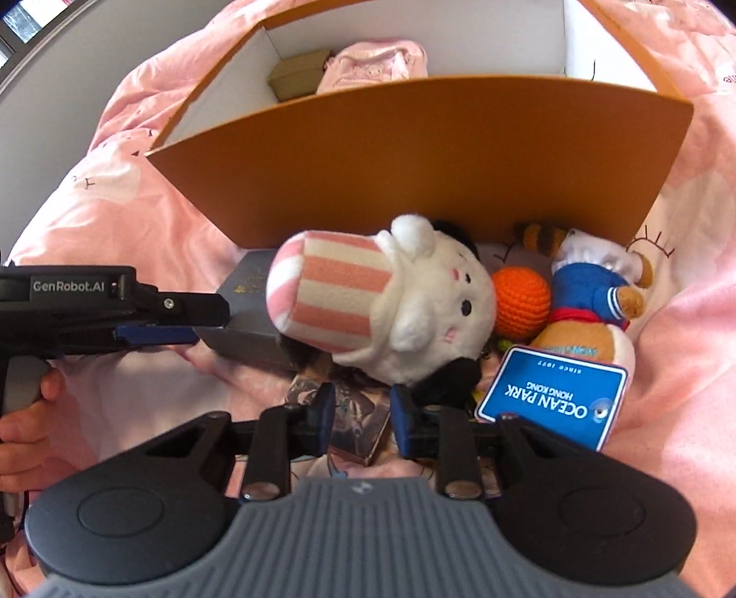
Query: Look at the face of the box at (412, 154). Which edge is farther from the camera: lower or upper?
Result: The lower edge
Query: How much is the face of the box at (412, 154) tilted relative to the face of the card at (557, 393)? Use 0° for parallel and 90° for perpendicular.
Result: 79 degrees
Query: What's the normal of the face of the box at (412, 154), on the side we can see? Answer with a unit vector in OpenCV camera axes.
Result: x=-0.16, y=0.91, z=-0.39
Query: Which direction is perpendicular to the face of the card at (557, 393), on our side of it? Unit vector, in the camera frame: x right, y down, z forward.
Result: x=-0.66, y=-0.54, z=-0.52
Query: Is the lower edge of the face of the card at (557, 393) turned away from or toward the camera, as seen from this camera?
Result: Toward the camera
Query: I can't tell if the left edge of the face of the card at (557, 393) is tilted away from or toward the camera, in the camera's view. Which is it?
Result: Away from the camera
